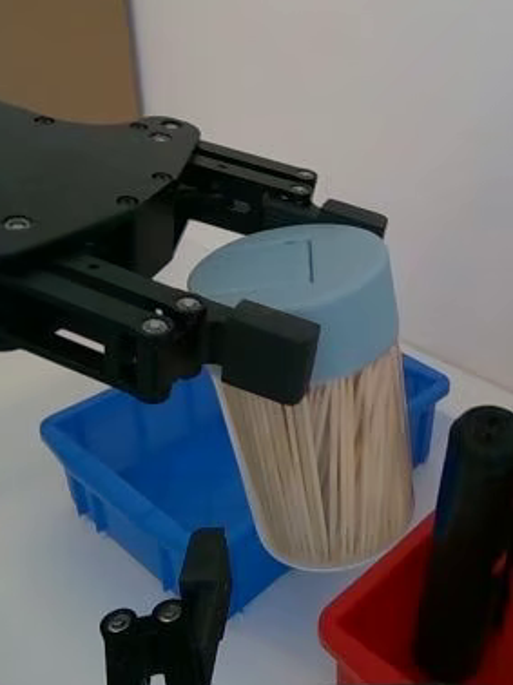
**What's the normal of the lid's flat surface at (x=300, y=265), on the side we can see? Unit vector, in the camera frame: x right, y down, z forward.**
x=-0.20, y=-0.84, z=-0.50

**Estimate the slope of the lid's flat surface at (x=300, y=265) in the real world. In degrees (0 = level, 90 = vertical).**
8 deg

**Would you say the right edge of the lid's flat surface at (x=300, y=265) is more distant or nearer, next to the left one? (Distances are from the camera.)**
Nearer

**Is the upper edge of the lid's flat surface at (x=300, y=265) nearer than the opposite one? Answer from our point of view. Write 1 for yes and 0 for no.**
0

